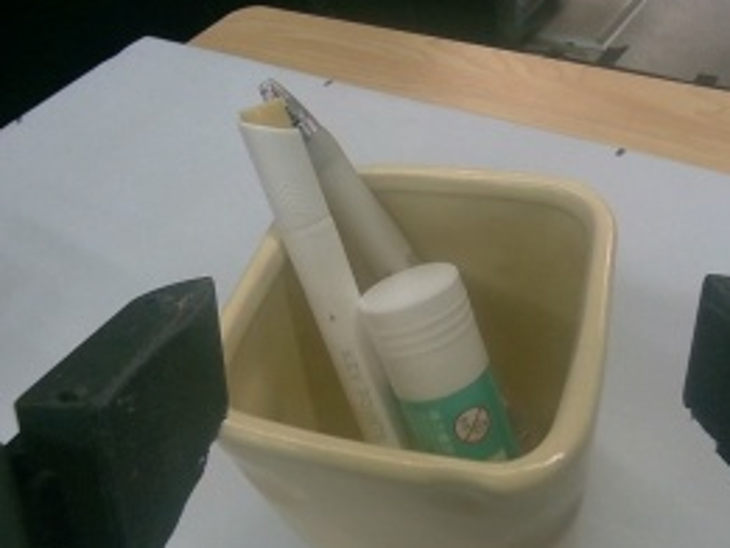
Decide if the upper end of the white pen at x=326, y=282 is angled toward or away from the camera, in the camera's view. toward
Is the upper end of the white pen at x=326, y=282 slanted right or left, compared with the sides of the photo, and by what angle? 21° left
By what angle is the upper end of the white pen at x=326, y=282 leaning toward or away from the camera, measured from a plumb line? 29° away
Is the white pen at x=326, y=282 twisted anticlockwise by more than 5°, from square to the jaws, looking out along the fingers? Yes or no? yes
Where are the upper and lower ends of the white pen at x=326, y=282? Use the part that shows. x=259, y=105 and x=389, y=450
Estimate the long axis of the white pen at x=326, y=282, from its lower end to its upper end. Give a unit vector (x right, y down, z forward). (-0.32, -0.91, -0.28)
